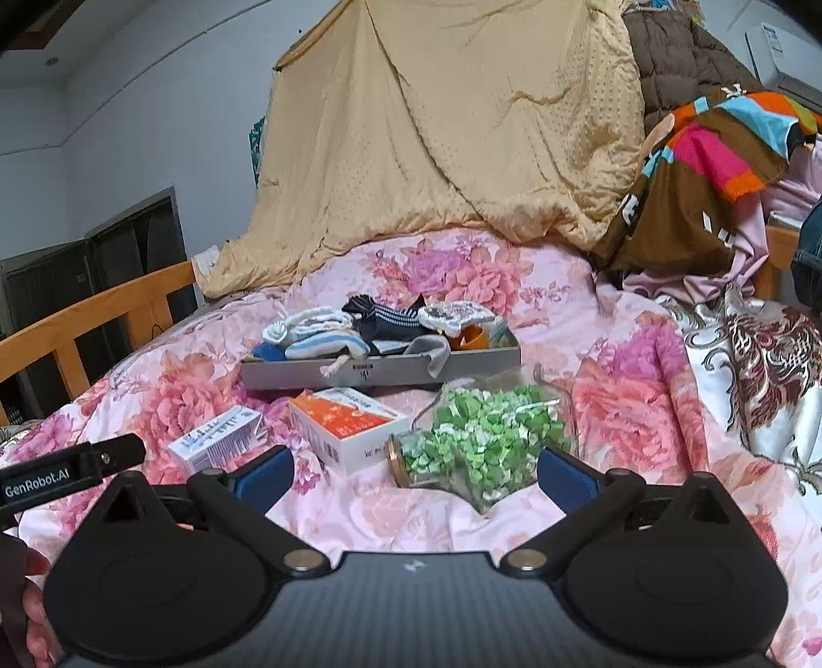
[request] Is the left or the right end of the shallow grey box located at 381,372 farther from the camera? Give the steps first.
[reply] Ends: left 241,381; right 521,361
Axis, right to left (right, down, forward): (-0.99, 0.08, 0.13)
Result: Left
